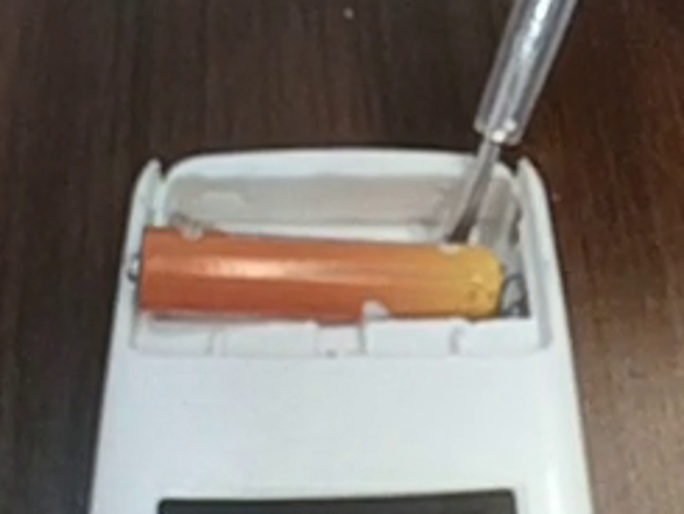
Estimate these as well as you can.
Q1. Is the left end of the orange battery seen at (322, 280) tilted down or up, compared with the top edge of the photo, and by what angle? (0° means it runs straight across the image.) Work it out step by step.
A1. Ends: left (141, 274); right (503, 283)
Result: Up by 2 degrees.

